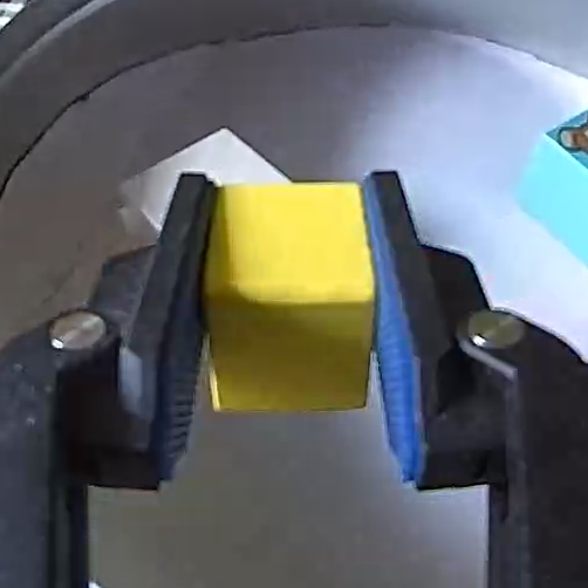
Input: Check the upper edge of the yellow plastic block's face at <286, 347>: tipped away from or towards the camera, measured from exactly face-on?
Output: towards
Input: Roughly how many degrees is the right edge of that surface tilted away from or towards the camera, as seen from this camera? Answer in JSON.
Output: {"direction": "towards", "degrees": 2}
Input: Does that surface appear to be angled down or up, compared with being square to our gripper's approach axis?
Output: down
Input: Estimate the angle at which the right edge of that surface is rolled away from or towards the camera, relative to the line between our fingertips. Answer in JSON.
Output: {"direction": "towards", "degrees": 2}
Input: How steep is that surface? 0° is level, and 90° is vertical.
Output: 81 degrees
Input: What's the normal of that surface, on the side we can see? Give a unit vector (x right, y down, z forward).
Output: (-0.01, 0.72, -0.69)
